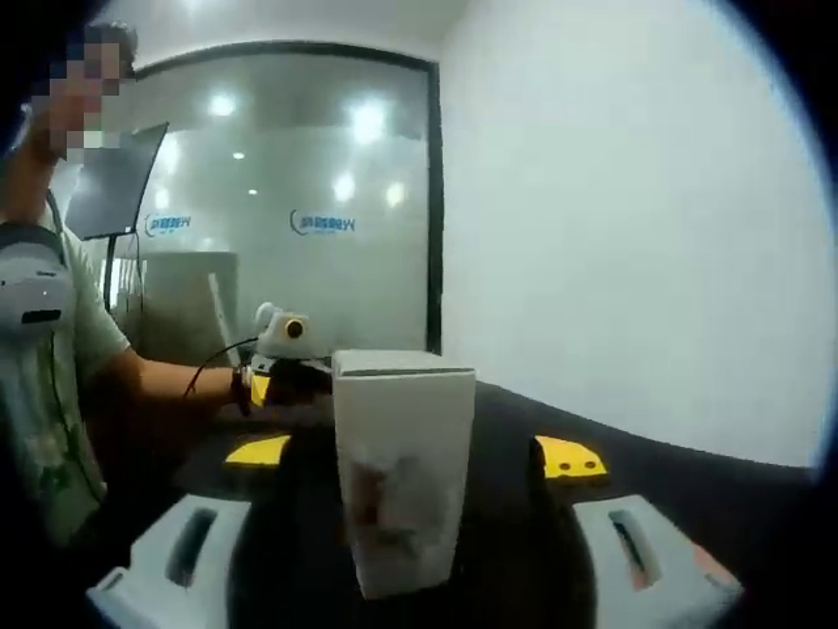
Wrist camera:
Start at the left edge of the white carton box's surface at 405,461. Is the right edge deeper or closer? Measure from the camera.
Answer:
deeper
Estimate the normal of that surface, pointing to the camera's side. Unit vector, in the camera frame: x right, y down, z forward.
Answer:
[0.30, 0.00, -0.95]
